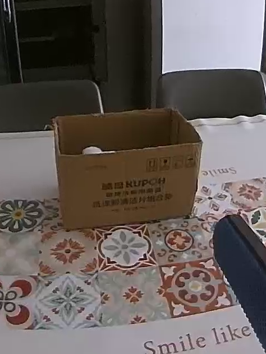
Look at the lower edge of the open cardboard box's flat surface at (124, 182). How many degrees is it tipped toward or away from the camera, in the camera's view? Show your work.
Normal (right, down, forward): (0.20, 0.57, -0.80)
Result: Away from the camera by 36°.
